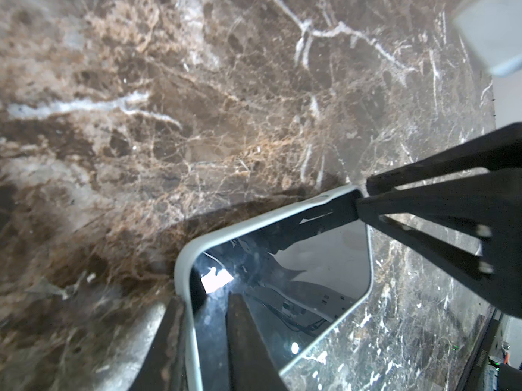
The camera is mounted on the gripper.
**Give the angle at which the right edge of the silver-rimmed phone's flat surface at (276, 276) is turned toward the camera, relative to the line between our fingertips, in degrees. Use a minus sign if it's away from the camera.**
-34

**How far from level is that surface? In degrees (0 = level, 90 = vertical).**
2 deg.

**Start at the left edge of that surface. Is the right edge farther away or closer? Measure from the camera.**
Farther away.

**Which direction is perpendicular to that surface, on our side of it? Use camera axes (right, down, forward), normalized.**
(0.73, 0.04, -0.68)

